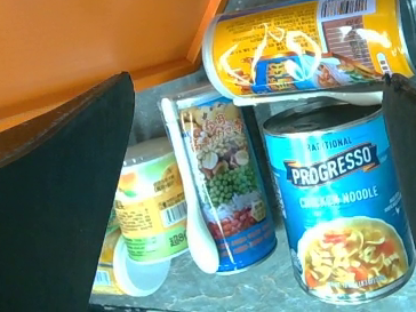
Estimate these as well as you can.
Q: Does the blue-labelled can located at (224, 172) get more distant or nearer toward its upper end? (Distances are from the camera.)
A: Nearer.
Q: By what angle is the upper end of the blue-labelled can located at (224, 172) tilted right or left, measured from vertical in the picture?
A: Left by 18 degrees.
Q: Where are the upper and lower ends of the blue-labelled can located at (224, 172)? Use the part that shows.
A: (197, 88) and (254, 265)
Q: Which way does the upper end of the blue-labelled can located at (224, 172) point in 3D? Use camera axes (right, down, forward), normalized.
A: (-0.31, -0.92, -0.23)
